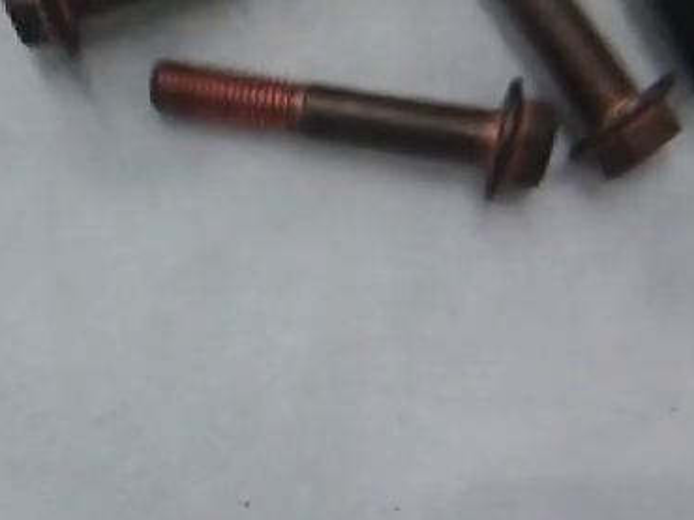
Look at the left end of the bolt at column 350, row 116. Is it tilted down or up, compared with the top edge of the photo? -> up
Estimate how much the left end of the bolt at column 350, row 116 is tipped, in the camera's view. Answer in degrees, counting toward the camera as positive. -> -5
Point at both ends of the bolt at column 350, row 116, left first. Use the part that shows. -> column 150, row 84 and column 552, row 148
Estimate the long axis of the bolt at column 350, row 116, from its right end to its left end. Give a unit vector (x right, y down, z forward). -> (-0.98, -0.18, 0.06)
